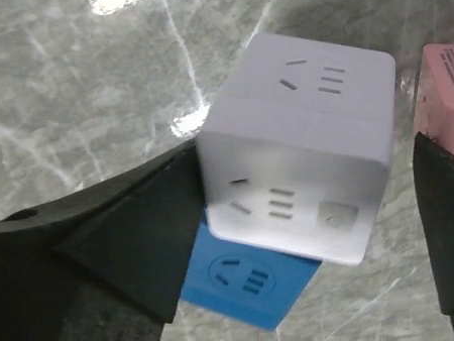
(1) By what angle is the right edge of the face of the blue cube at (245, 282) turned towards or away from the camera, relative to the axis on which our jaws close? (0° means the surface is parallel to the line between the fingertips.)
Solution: Towards by 4°.
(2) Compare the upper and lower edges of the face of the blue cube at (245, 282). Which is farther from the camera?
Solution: Lower.
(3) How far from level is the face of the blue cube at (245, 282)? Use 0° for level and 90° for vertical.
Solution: 1°.
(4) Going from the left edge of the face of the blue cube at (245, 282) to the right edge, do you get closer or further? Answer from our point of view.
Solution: Closer.
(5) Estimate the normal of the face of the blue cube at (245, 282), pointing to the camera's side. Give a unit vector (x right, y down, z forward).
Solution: x=-0.28, y=0.63, z=-0.72
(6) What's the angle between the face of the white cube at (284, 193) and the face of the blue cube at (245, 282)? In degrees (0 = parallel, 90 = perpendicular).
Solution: 7°.
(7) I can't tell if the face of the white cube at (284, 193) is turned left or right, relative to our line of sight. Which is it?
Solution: Left.
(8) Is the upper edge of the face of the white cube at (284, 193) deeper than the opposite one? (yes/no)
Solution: No.
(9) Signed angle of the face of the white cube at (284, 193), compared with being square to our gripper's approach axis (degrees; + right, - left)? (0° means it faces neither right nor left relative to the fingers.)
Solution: -10
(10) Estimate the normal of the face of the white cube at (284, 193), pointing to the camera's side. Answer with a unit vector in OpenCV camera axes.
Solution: x=-0.35, y=0.69, z=-0.64
